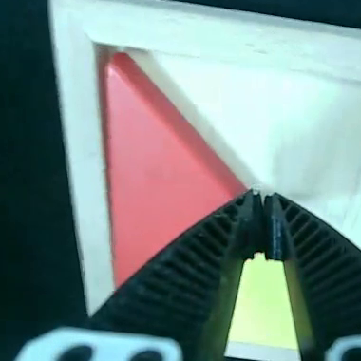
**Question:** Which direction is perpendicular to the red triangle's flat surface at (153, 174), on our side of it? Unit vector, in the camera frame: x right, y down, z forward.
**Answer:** [-0.26, 0.54, -0.80]

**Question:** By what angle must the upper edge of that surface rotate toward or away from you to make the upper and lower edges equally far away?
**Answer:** turn it away from me by 34 deg

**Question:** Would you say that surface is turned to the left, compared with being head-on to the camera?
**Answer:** yes

